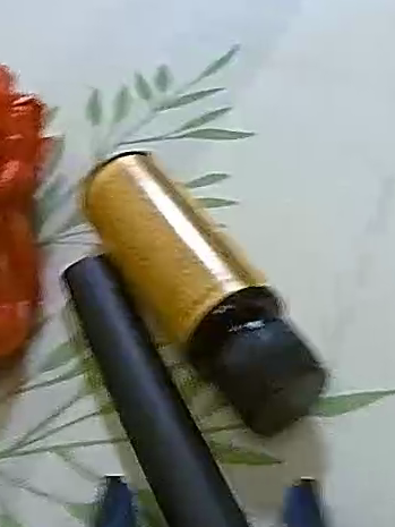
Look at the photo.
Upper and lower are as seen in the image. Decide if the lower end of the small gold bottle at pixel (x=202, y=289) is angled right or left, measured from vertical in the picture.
Right
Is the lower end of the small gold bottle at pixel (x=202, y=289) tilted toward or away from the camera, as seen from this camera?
Toward
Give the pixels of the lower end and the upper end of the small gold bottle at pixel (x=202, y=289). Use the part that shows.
(x=303, y=415) and (x=101, y=163)
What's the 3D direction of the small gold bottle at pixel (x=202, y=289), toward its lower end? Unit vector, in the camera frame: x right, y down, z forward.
(0.55, 0.67, -0.51)
